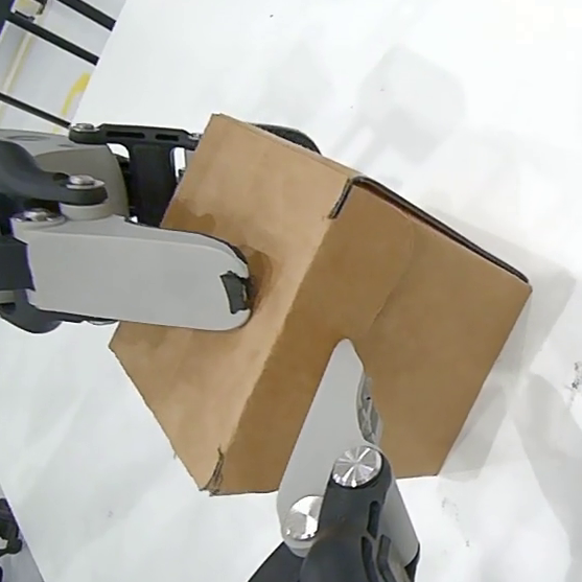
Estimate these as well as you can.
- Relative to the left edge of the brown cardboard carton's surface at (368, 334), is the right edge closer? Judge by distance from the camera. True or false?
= false
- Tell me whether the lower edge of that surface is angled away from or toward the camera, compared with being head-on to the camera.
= away from the camera
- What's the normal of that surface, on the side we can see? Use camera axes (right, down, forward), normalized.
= (0.42, 0.34, -0.84)
